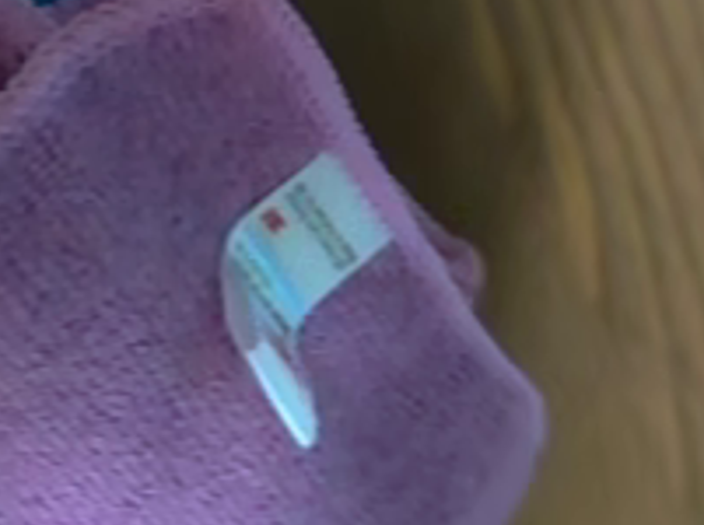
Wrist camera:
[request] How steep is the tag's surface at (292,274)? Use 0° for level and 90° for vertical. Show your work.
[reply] Normal (right, down, forward): [0.65, 0.22, -0.73]
Up: [0.58, 0.22, -0.78]
Result: 5°
